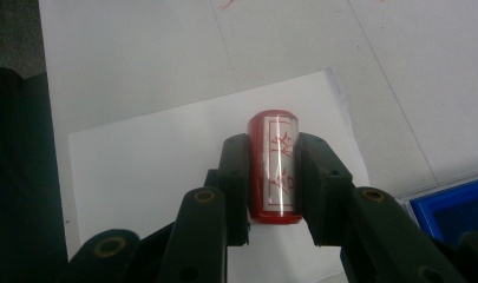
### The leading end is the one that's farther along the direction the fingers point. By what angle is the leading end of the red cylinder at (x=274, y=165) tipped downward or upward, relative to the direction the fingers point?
upward by 58°

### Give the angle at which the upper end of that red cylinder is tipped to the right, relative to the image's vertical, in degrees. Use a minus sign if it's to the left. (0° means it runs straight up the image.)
-2

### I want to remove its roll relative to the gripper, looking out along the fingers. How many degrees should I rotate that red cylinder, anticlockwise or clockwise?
turn it clockwise by 1°

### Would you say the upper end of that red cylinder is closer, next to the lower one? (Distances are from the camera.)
no

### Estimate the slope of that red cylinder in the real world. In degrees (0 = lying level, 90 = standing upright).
1°

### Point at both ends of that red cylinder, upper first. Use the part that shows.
(x=271, y=110) and (x=276, y=223)

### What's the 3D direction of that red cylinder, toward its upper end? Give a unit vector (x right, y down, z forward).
(-0.01, -0.97, 0.26)

